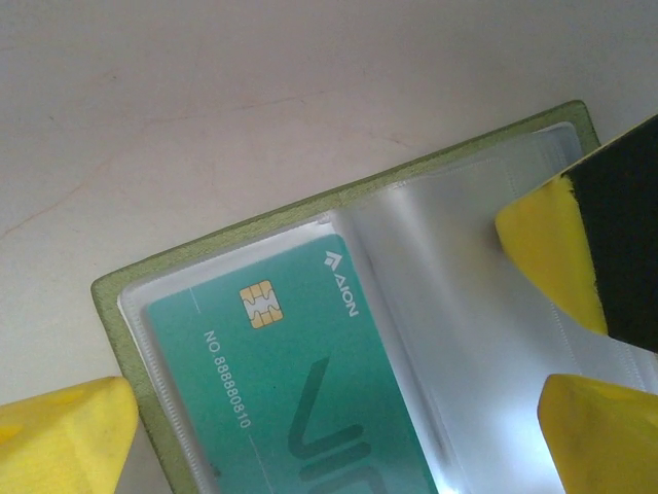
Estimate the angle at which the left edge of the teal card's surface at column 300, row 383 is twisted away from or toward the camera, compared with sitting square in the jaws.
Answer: Toward by 9°.
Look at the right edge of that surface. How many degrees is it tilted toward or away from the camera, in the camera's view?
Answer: Away by 4°.
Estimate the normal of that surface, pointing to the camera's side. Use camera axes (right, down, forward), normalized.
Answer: [0.14, 0.00, -0.99]
